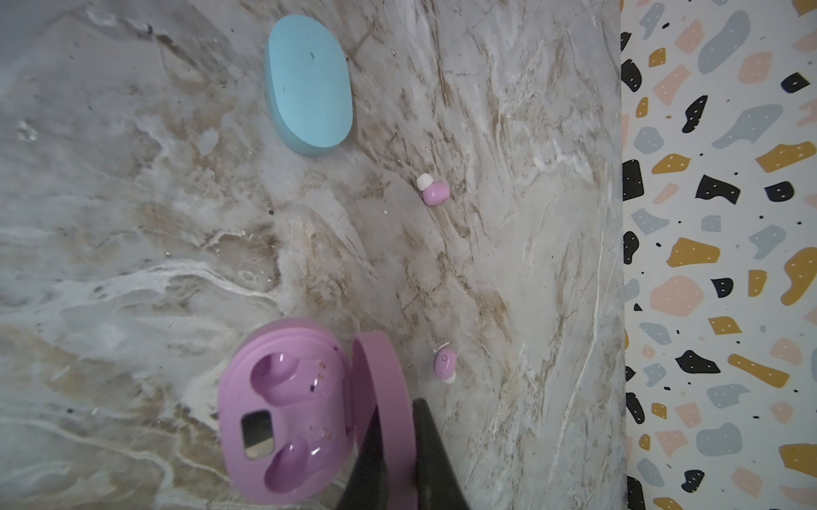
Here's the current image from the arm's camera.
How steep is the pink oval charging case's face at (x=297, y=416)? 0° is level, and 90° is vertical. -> 7 degrees
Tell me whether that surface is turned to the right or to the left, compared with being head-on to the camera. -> right
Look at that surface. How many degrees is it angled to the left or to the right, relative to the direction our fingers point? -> 31 degrees right
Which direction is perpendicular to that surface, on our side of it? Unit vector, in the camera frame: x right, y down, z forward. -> x=0.50, y=-0.01, z=-0.87
